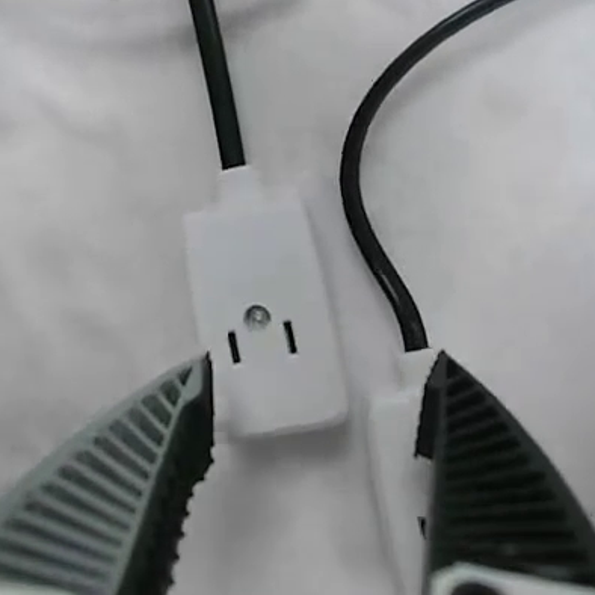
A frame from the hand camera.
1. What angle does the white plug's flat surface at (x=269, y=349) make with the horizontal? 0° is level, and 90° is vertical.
13°
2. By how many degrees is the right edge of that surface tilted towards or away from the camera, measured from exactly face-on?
0°
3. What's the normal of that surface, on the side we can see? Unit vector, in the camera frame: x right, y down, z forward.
x=0.05, y=-0.01, z=-1.00
